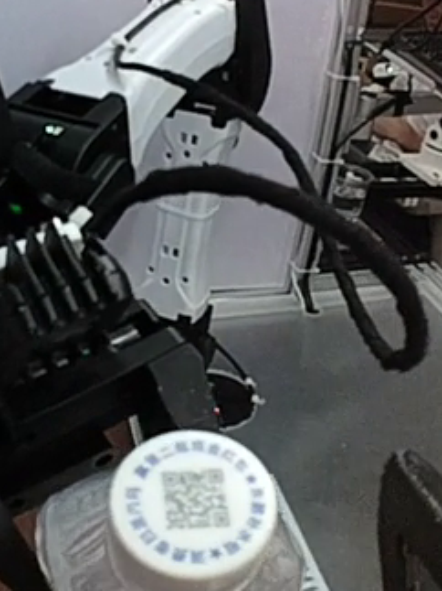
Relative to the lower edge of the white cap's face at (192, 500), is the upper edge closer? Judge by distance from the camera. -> Nope
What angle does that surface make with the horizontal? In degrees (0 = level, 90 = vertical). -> 17°
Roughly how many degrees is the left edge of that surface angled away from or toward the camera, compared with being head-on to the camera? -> Toward the camera by 7°
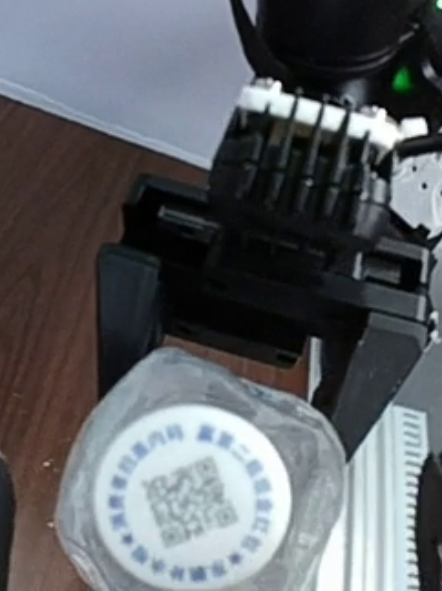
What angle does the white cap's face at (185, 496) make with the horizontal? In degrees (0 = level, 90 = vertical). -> 34°
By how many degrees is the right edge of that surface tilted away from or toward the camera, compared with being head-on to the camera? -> Toward the camera by 5°
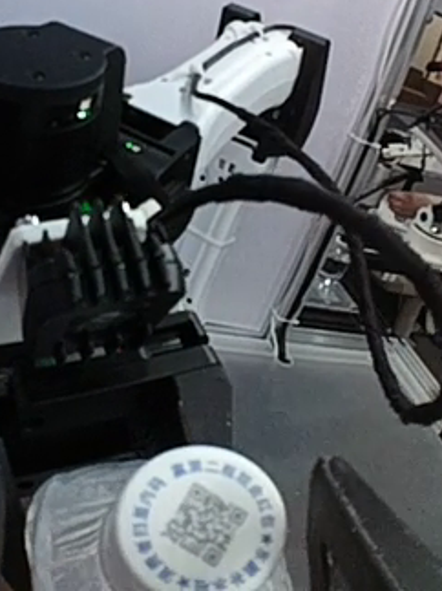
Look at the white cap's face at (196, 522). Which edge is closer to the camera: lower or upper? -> The lower edge
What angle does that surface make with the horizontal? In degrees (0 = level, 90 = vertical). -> 30°
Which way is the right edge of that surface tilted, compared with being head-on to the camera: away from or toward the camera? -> Away from the camera
